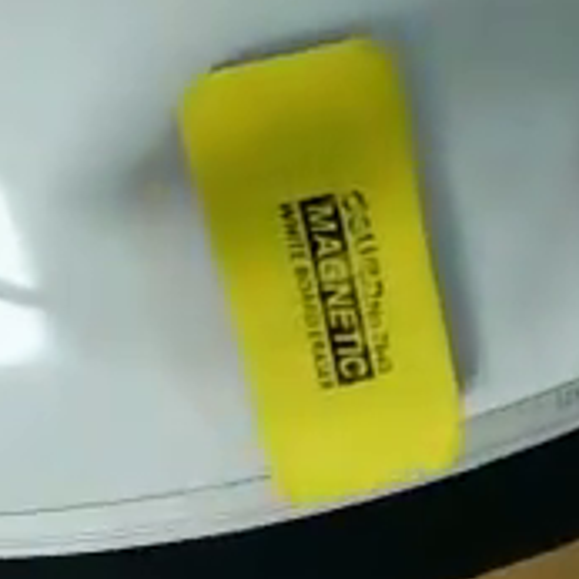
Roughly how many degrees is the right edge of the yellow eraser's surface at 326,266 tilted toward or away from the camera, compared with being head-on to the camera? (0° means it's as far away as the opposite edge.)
6 degrees away from the camera
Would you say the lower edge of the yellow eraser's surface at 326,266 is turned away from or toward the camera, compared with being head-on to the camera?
away from the camera
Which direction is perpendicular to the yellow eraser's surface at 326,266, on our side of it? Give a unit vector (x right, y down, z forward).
[0.04, 0.29, -0.95]
